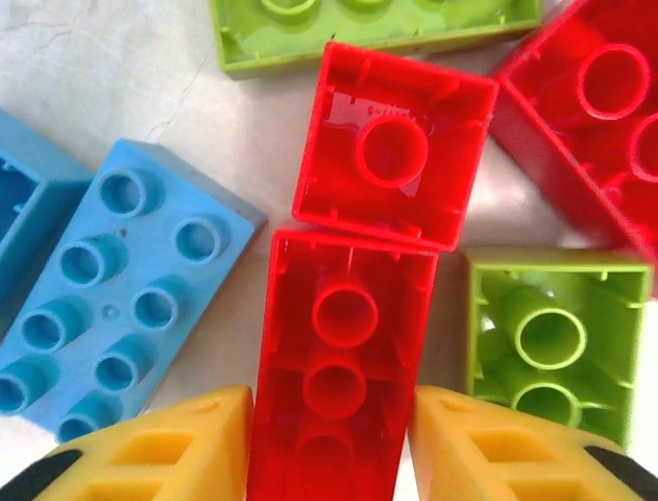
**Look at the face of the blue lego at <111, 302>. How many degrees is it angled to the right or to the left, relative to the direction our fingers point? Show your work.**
Normal (right, down, forward): (0.02, 0.16, -0.99)
Fingers: (-0.01, -0.44, 0.90)
Result: 1° right

